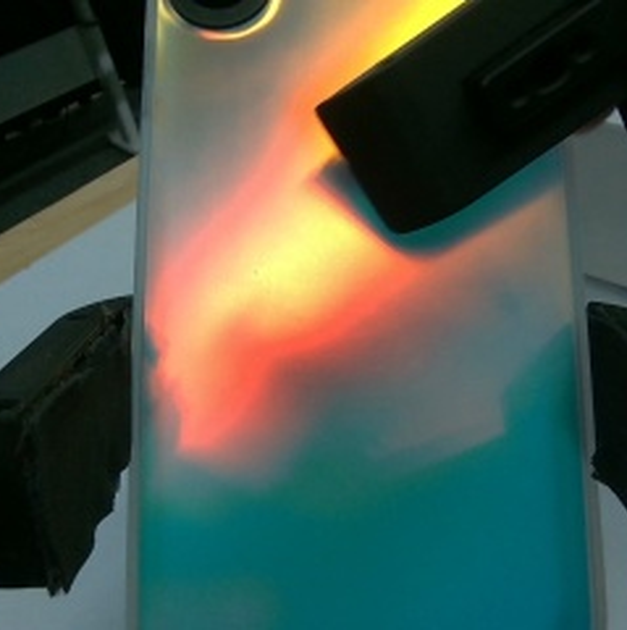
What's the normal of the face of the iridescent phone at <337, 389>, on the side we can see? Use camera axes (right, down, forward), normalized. x=0.04, y=-0.09, z=-1.00
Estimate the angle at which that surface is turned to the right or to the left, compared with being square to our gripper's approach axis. 2 degrees right
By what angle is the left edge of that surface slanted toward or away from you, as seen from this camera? 5 degrees toward
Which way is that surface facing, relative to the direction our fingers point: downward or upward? Up
